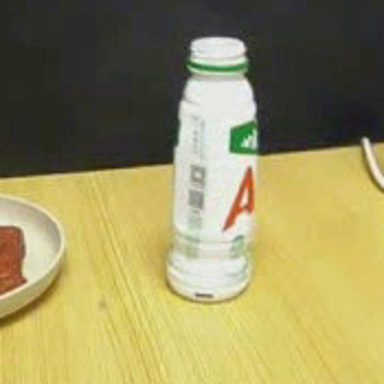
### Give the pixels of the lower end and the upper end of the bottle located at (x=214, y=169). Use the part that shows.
(x=205, y=300) and (x=214, y=38)

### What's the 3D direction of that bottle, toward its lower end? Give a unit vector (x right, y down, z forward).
(-0.03, 0.95, 0.30)

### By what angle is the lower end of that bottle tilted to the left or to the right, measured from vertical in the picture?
2 degrees to the left

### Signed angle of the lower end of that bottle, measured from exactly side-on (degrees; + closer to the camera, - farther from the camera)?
-16

